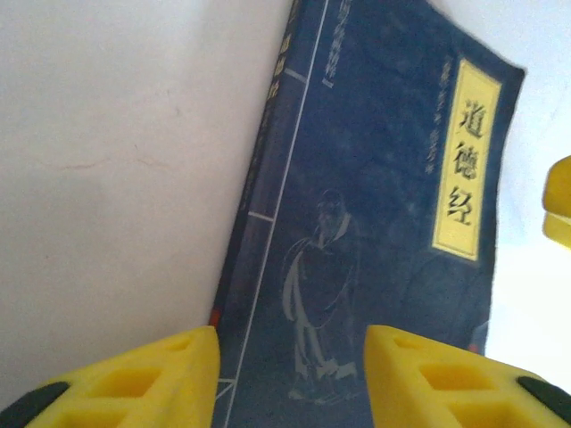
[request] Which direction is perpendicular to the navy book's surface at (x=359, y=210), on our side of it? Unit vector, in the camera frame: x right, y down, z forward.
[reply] x=0.49, y=-0.04, z=-0.87
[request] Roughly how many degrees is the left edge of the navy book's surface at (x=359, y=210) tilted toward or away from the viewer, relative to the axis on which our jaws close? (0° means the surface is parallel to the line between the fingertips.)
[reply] Toward the viewer by 31°.
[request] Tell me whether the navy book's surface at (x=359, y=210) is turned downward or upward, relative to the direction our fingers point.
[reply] Upward.
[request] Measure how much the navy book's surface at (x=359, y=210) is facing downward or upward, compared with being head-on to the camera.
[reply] Upward by 3°.
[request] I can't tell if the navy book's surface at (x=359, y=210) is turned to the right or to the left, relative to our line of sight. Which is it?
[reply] To the right.
